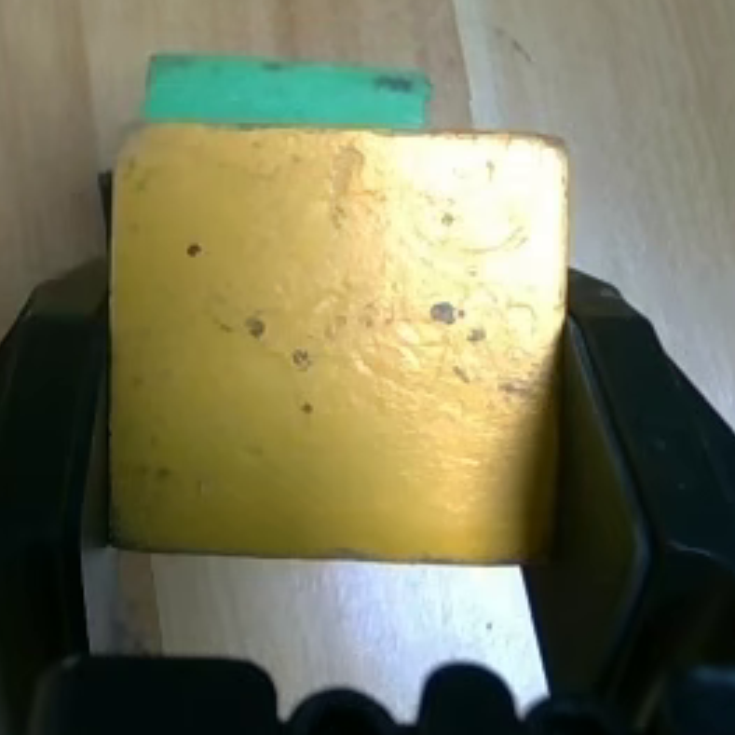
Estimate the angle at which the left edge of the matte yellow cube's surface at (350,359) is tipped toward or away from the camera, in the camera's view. toward by 4 deg
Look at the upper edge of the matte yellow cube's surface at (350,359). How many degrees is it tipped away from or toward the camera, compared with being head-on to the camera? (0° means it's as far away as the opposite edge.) toward by 5 deg
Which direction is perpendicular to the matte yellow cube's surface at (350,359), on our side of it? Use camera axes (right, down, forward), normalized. x=0.09, y=0.10, z=-0.99
